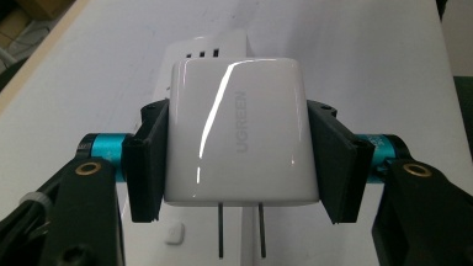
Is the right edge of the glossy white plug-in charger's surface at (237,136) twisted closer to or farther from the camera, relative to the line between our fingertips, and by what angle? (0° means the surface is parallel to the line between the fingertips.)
closer by 4 degrees

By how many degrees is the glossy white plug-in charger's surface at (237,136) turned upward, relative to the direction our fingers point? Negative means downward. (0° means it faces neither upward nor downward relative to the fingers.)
35

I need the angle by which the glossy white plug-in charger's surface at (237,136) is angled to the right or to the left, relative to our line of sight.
right by 2 degrees

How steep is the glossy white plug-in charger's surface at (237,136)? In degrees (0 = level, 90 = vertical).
24 degrees

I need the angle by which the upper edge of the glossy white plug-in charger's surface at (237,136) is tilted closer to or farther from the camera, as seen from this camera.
farther by 14 degrees

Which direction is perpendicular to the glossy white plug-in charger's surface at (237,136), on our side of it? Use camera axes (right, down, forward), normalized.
(0.02, -0.25, -0.97)

